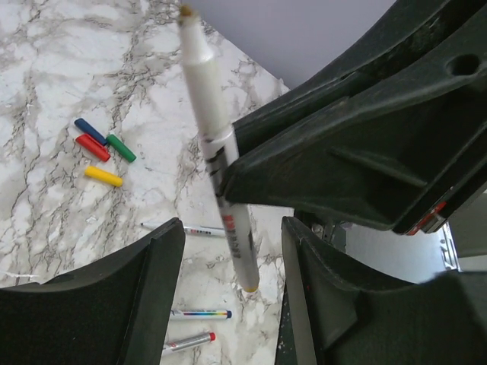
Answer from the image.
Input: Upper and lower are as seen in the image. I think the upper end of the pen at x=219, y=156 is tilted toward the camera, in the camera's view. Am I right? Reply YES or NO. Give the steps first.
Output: Ends: upper x=185, y=5; lower x=250, y=292
Axis, lower to upper (right, down, forward): [-0.12, -0.73, -0.67]
Result: YES
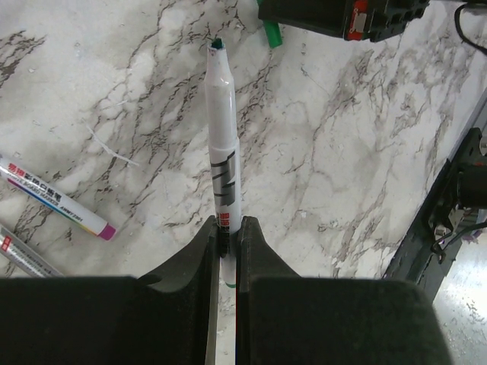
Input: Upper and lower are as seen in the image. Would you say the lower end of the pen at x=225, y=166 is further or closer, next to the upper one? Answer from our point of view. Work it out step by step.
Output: Ends: lower x=232, y=287; upper x=216, y=38
Axis, upper to lower (right, down, forward): [0.01, 0.75, 0.66]
Result: Further
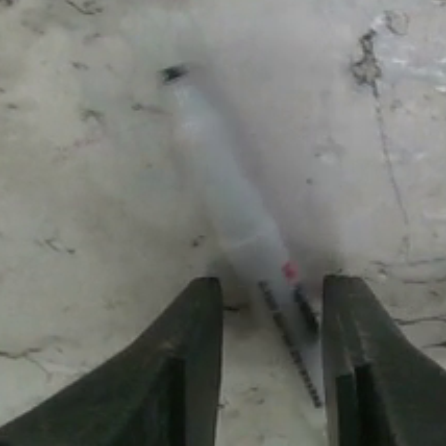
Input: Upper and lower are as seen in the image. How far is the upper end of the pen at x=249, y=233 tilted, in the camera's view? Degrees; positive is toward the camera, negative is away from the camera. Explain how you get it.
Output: Ends: upper x=168, y=68; lower x=332, y=400
Axis, lower to upper (right, down, forward): [-0.41, -0.80, -0.44]
Result: 29
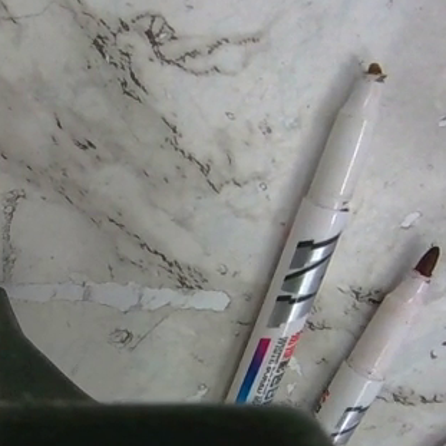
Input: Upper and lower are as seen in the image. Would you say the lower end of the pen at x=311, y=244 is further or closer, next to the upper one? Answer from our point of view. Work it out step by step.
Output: Ends: lower x=247, y=409; upper x=379, y=64
Axis, upper to lower (right, down, forward): [-0.28, 0.93, 0.25]
Result: Further
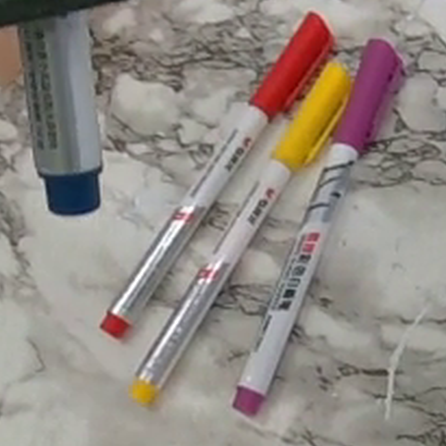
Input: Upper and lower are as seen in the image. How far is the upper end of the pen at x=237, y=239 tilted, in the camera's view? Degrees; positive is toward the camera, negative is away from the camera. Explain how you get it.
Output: Ends: upper x=345, y=69; lower x=135, y=399
Axis, lower to upper (right, down, forward): [0.54, -0.83, 0.16]
Result: -9
